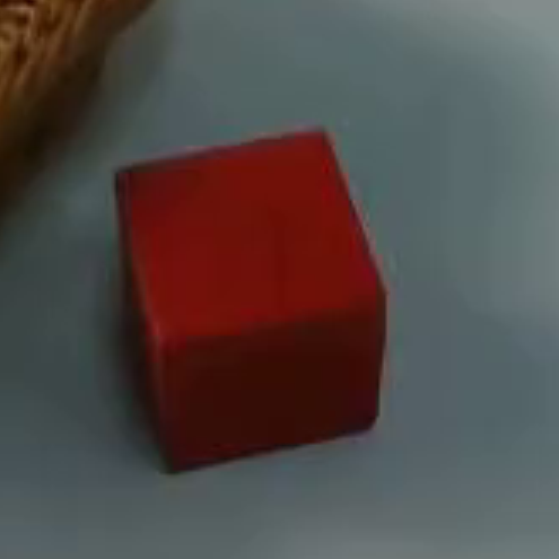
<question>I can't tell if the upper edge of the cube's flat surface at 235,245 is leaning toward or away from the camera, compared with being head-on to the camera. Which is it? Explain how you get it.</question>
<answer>Normal (right, down, forward): [-0.02, -0.62, -0.79]
Result: Away from the camera</answer>
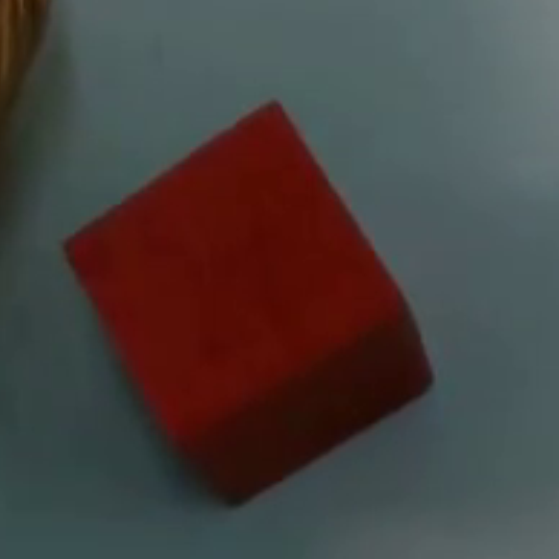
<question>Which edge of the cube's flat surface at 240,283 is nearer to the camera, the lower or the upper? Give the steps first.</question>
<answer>Normal (right, down, forward): [-0.23, -0.35, -0.91]
Result: The lower edge</answer>
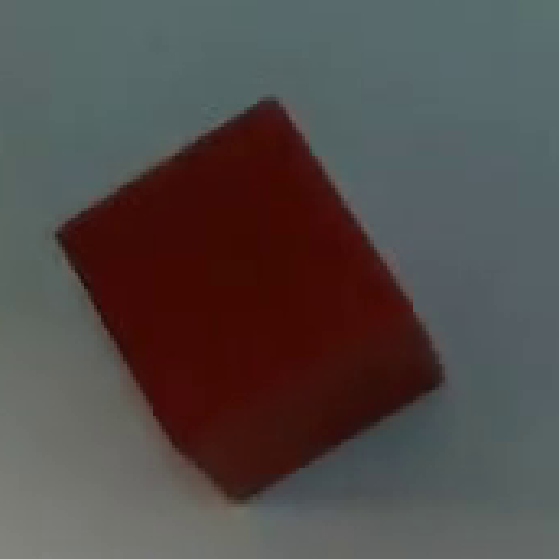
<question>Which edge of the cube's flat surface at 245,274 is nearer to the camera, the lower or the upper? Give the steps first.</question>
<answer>Normal (right, down, forward): [-0.25, -0.29, -0.92]
Result: The lower edge</answer>
